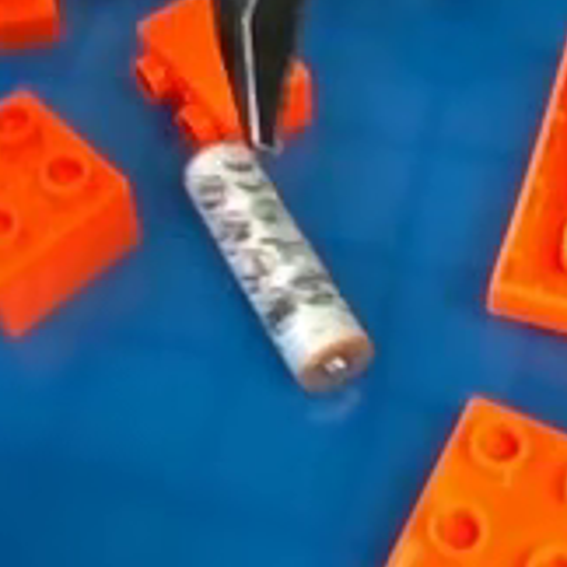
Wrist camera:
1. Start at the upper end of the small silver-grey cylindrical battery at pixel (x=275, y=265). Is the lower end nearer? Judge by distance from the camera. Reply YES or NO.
YES
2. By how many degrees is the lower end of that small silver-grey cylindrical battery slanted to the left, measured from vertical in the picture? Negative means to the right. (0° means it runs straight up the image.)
-32
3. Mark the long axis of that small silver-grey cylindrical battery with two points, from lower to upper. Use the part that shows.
(x=349, y=382) and (x=202, y=150)
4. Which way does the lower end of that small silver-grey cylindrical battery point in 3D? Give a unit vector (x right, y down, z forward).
[0.48, 0.77, -0.43]
